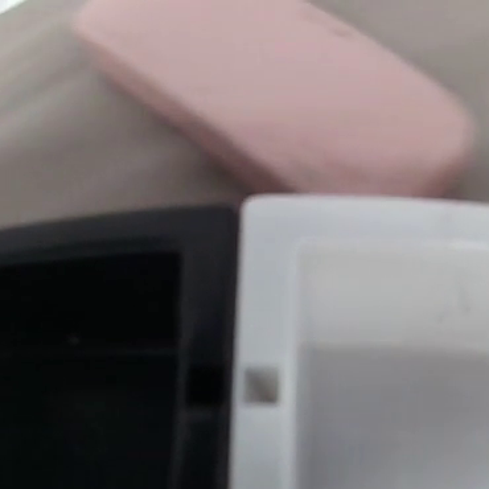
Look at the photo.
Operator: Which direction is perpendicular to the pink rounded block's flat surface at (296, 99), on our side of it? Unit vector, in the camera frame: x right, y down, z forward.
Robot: [-0.16, -0.38, -0.91]
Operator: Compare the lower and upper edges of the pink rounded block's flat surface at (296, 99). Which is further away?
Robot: Upper
